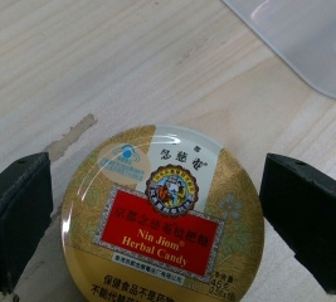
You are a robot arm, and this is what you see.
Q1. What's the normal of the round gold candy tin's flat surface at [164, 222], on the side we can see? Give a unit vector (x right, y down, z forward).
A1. [0.13, -0.22, -0.97]

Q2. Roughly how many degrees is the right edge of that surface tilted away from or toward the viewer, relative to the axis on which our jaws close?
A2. 0 degrees.

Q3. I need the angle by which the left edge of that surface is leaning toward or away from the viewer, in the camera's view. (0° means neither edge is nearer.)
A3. Toward the viewer by 7 degrees.

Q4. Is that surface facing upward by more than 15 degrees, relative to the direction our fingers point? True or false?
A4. True.

